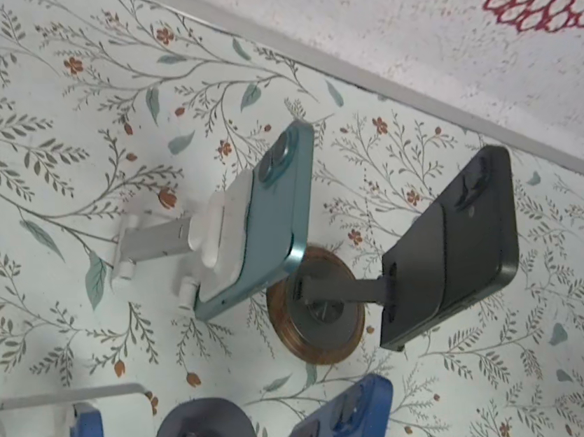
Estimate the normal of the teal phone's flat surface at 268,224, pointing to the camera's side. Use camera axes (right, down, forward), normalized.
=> x=-0.88, y=-0.23, z=-0.42
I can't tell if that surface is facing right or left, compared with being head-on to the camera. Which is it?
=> Left.
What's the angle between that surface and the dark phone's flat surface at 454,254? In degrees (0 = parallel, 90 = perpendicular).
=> 18 deg.
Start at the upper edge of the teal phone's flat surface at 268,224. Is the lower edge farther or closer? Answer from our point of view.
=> Closer.
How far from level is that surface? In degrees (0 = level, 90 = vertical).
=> 85 deg.
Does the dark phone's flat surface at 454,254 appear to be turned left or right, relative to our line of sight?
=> Left.
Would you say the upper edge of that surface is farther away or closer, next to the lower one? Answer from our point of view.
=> Farther away.
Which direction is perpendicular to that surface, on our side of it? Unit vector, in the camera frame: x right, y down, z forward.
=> x=-0.98, y=-0.15, z=-0.14
